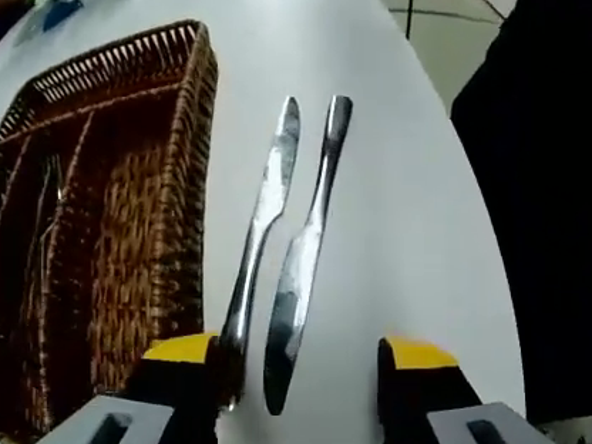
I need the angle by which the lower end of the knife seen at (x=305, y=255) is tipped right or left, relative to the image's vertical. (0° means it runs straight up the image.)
Left by 14 degrees.

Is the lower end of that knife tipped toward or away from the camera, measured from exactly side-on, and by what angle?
Toward by 21 degrees.

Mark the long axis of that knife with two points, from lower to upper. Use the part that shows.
(x=263, y=412) and (x=344, y=97)

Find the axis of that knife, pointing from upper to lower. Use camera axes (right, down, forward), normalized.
(-0.25, 0.90, -0.36)

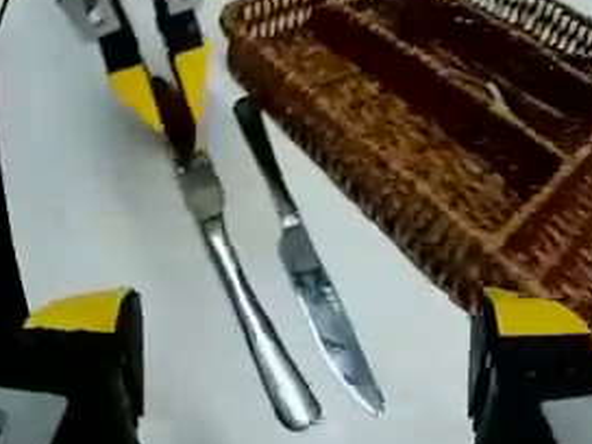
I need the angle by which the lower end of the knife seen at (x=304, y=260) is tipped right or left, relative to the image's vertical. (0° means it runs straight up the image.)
Right by 21 degrees.

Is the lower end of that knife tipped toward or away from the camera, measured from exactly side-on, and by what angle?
Toward by 33 degrees.

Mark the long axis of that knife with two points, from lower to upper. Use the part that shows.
(x=369, y=418) and (x=243, y=98)

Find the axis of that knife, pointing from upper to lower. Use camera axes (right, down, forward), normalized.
(0.30, 0.78, -0.55)

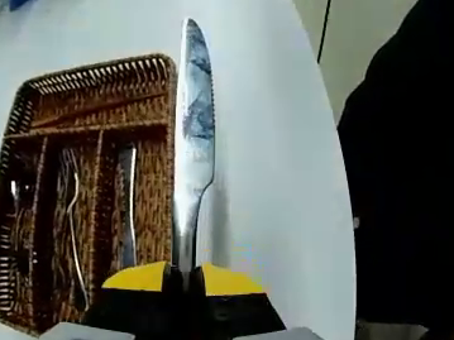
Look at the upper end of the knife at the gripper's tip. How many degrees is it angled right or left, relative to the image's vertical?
Right by 4 degrees.

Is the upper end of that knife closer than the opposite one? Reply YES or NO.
NO

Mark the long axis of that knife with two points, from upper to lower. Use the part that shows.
(x=199, y=18) and (x=182, y=284)

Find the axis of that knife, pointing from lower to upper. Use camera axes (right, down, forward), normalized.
(0.03, -0.98, 0.17)

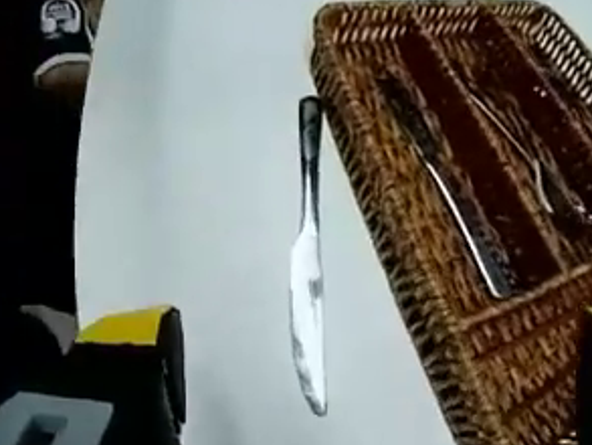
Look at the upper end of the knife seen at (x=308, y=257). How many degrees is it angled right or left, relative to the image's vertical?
0 degrees.

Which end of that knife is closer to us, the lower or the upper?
Lower.

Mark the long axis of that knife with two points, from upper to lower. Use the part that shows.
(x=312, y=98) and (x=310, y=415)

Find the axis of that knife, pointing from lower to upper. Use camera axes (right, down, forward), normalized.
(0.04, -0.90, 0.44)

